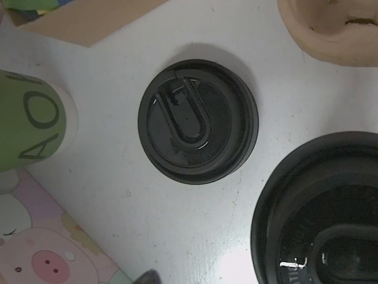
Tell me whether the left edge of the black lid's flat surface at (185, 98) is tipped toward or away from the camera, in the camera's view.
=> Away.
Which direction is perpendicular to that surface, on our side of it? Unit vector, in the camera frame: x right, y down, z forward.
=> x=-0.35, y=0.11, z=-0.93
